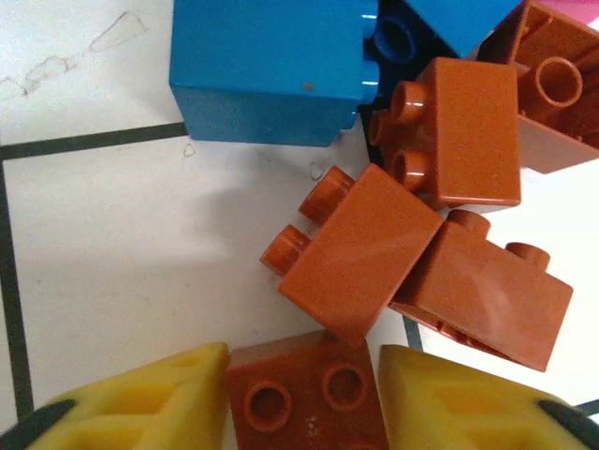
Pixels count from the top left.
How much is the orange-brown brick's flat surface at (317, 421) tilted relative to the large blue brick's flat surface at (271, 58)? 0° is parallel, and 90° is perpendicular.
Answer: 9°
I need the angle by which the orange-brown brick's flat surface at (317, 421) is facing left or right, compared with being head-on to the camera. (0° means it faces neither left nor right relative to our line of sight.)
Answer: right by 6°
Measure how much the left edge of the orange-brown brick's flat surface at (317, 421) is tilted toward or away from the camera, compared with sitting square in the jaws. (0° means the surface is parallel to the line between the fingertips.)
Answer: toward by 4°
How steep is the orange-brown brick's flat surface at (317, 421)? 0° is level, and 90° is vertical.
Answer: 7°
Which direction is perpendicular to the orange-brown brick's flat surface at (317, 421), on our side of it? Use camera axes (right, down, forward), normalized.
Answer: x=0.06, y=-0.20, z=-0.98
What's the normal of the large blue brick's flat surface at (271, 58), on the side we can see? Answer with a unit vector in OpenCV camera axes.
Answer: x=0.14, y=-0.08, z=-0.99
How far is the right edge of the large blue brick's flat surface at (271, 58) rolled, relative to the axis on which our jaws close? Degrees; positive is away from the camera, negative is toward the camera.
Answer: 8
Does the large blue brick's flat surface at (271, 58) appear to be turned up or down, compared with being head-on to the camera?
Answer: up
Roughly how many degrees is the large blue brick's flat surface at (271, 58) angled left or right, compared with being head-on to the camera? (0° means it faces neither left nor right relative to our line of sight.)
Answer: right by 5°
